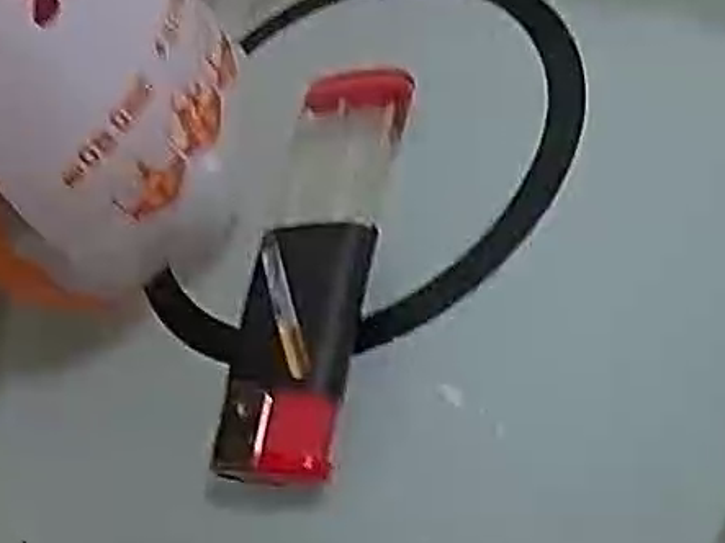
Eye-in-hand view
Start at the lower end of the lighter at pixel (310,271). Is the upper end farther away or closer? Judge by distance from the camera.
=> farther away
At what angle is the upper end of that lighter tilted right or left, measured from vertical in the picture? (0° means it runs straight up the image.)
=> 14° right
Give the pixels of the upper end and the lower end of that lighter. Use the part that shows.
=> (369,63) and (265,483)
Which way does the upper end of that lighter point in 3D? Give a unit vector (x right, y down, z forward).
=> x=0.17, y=-0.86, z=0.49
